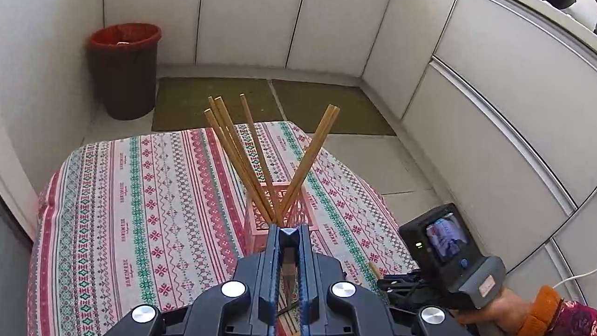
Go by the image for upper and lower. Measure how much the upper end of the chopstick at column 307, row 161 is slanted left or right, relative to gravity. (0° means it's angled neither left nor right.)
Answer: Right by 8 deg
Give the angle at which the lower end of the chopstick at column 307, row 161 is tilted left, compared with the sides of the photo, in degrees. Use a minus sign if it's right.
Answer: 26
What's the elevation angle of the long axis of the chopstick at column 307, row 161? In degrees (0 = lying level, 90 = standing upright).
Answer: 52 deg
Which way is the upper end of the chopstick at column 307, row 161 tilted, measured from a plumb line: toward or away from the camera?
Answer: Away
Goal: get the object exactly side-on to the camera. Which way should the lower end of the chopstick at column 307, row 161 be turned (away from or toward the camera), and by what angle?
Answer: Turn it toward the camera by 4 deg
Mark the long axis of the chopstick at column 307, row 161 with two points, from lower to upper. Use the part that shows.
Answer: column 279, row 217 and column 334, row 105
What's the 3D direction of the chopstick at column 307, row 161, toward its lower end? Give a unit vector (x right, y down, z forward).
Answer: [-0.44, 0.89, 0.10]
